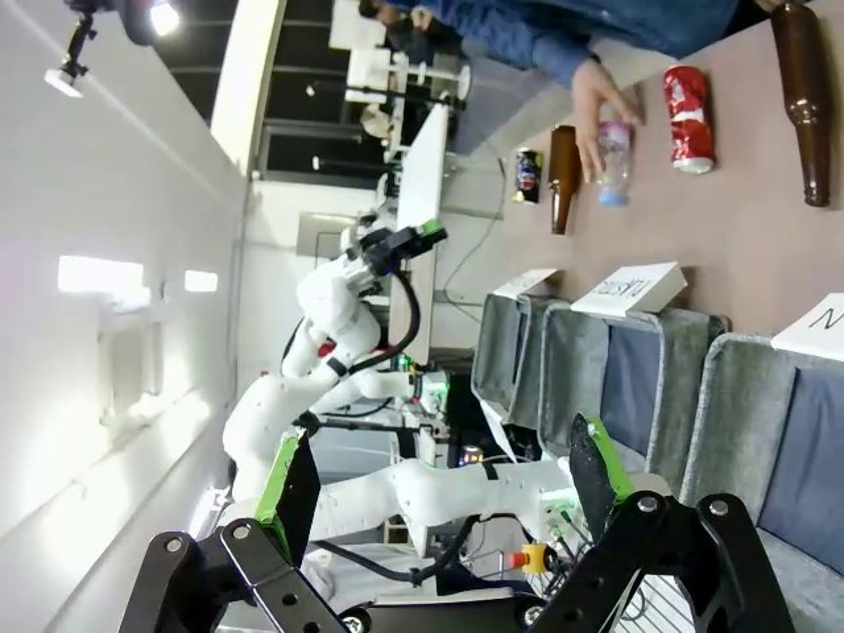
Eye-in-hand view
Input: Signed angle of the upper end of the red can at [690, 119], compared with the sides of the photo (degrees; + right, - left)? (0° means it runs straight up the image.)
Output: -8
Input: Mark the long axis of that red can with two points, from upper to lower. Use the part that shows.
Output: [681, 66] and [696, 173]
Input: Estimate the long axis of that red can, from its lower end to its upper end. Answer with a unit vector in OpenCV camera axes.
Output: x=0.04, y=-1.00, z=0.02
